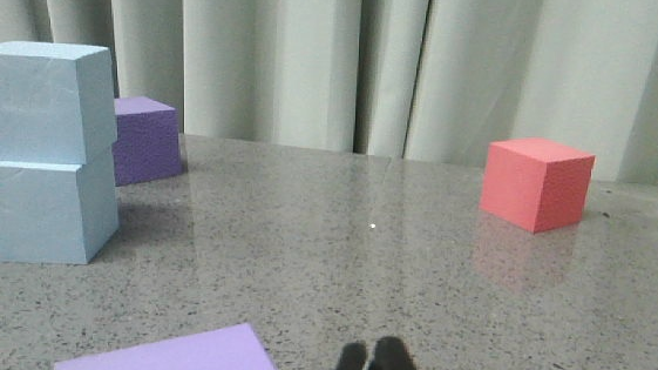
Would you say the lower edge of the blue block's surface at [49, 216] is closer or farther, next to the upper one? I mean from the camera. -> Farther
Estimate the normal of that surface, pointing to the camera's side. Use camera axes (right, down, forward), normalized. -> x=-0.01, y=0.33, z=-0.95
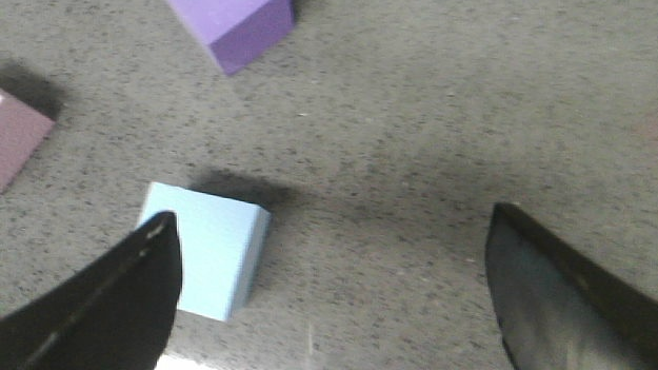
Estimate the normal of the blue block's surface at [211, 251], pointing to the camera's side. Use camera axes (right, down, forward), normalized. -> x=0.01, y=-0.14, z=-0.99
